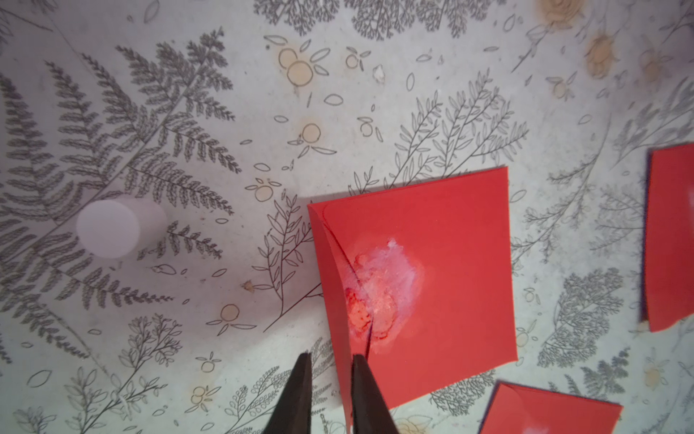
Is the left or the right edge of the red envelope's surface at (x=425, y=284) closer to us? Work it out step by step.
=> Normal (right, down, forward): x=0.23, y=0.11, z=-0.97
Result: Left
